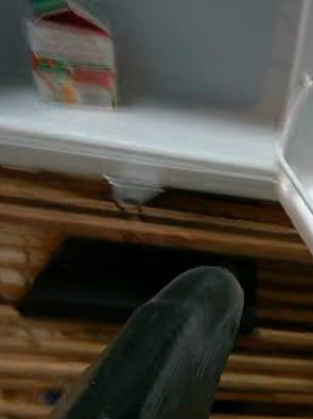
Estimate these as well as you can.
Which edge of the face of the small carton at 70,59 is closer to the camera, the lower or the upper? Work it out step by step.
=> Normal (right, down, forward): x=0.00, y=0.49, z=-0.87
Result: Upper.
